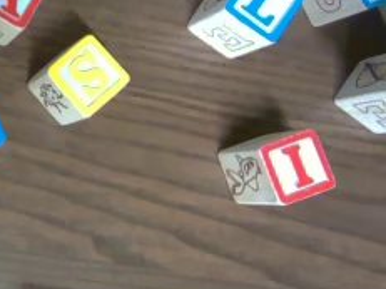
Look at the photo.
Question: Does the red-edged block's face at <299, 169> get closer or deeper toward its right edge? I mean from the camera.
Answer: Deeper.

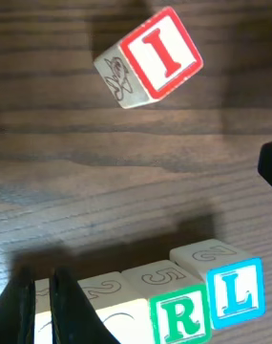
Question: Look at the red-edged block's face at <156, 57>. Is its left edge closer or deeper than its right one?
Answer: Closer.

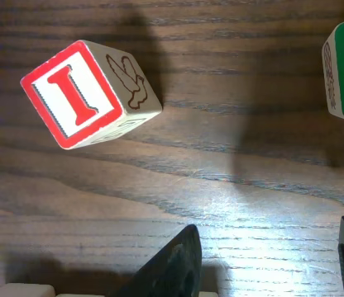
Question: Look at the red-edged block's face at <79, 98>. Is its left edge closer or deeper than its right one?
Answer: Deeper.

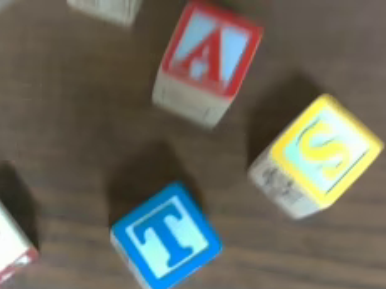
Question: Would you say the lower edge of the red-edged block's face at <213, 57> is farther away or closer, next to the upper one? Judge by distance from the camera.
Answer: Closer.

